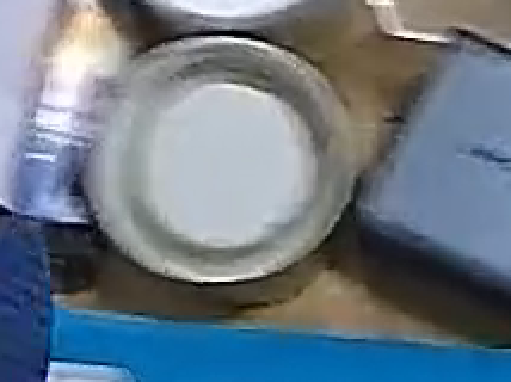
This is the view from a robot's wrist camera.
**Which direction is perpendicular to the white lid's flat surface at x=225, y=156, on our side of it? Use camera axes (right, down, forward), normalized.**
(-0.18, -0.23, -0.96)

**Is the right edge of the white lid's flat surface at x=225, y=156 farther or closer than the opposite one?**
closer

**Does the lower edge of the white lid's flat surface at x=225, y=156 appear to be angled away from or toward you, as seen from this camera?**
toward

